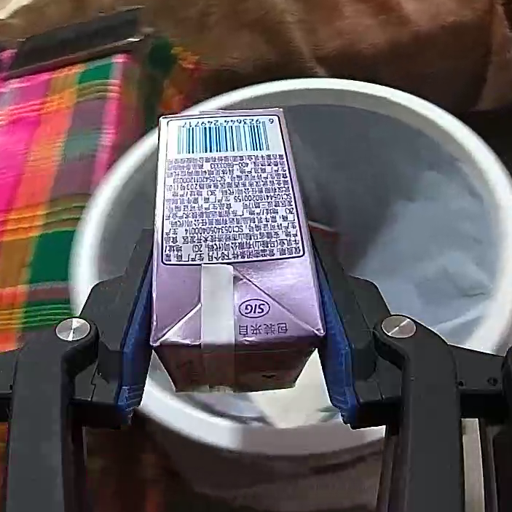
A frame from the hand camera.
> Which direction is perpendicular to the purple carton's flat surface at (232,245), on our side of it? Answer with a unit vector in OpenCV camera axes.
[0.05, -0.45, -0.89]
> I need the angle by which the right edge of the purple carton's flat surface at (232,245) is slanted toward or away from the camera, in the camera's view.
0 deg
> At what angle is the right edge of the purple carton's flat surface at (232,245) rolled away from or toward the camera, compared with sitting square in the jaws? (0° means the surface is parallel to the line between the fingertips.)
0 deg
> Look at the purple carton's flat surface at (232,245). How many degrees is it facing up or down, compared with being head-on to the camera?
up by 28 deg
